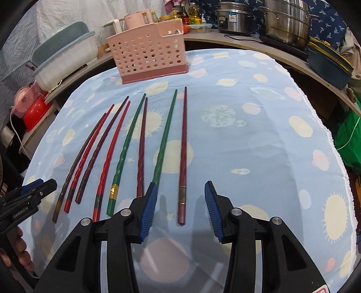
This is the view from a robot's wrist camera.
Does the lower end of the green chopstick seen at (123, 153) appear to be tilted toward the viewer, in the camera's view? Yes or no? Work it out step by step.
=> Ends: lower (109, 216); upper (145, 93)
Axis, upper to lower (right, down, forward): x=-0.03, y=0.79, z=-0.61
Result: Yes.
